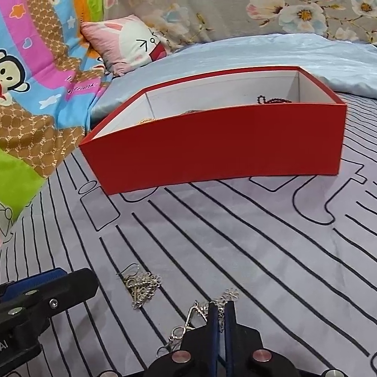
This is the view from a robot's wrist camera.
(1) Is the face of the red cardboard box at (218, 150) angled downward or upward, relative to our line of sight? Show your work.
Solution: Normal (right, down, forward): (-0.17, 0.66, -0.74)
Result: Down
